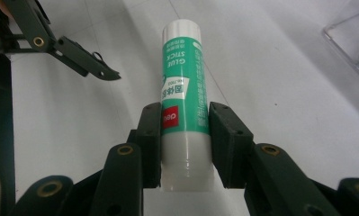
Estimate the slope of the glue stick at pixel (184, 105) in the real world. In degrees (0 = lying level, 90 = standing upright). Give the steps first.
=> Ends: upper (180, 19); lower (188, 190)
Axis, lower to upper (right, down, forward): x=-0.04, y=-0.96, z=0.28
Up: x=-0.13, y=-0.34, z=-0.93
Result: 4°
